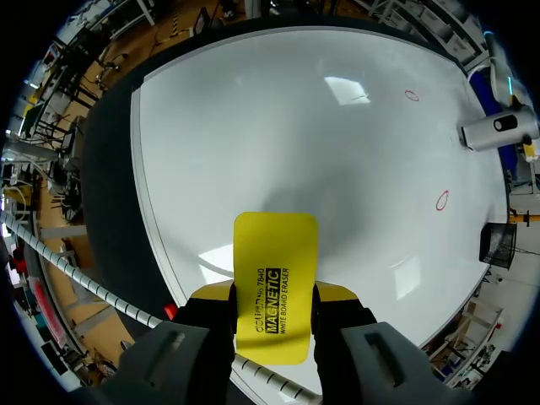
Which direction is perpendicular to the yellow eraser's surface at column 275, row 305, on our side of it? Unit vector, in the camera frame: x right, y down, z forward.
[0.00, -0.11, -0.99]

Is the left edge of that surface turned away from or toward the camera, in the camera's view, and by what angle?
toward the camera by 2 degrees

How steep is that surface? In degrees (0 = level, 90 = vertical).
4 degrees

